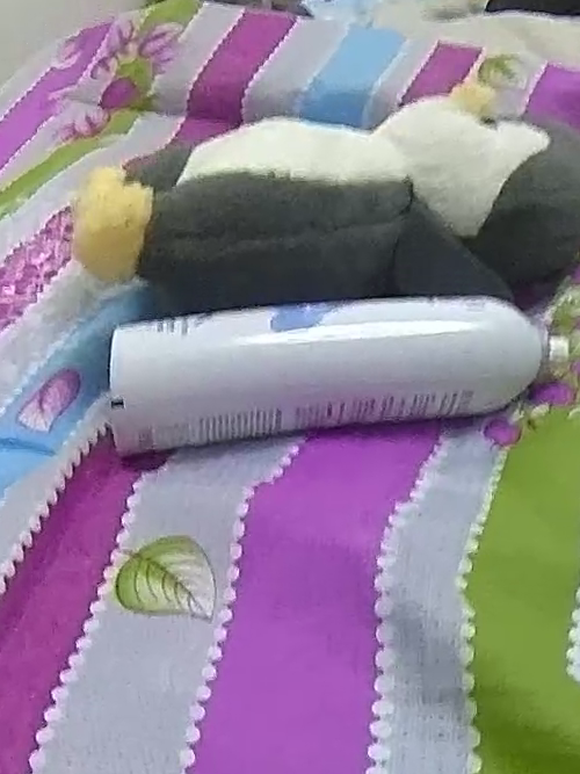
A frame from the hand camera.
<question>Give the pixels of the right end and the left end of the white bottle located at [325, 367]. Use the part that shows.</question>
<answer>[547, 358] and [109, 393]</answer>
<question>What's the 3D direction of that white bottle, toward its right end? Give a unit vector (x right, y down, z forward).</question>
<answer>(0.99, -0.05, 0.15)</answer>
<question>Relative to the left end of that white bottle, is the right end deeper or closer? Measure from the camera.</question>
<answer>Deeper</answer>
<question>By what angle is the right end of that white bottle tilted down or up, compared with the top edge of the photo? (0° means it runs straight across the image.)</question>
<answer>Up by 4°</answer>
